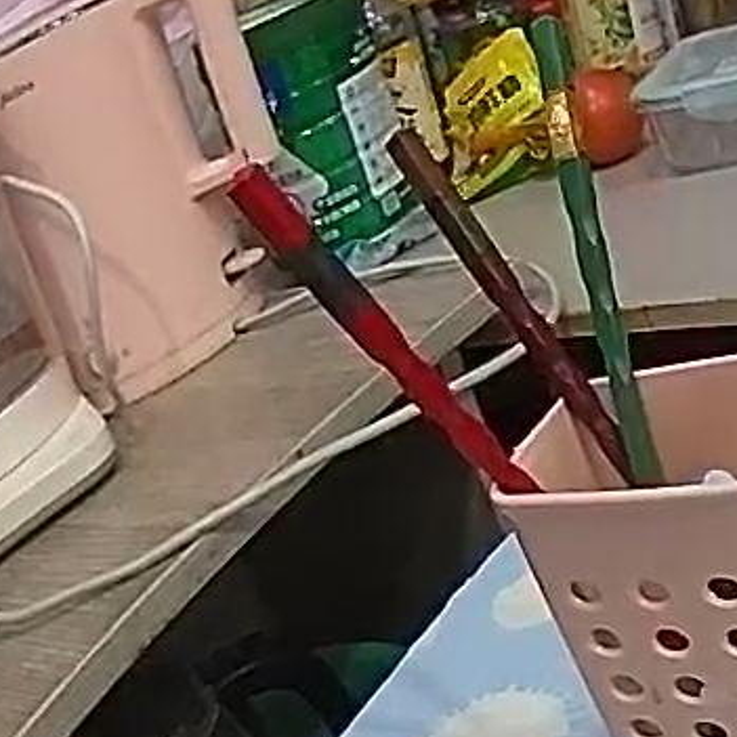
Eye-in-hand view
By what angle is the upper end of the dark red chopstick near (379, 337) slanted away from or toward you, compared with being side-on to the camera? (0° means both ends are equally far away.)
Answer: 22° toward me
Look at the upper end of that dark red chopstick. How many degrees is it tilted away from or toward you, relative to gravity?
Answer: 8° toward me
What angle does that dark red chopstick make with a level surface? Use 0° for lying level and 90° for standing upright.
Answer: 69°
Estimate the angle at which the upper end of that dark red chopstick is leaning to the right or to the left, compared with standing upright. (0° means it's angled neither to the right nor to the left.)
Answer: 19° to the left
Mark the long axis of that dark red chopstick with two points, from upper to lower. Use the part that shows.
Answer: (235, 172) and (531, 499)
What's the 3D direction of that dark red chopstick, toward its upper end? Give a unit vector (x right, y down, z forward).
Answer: [-0.66, -0.65, -0.38]
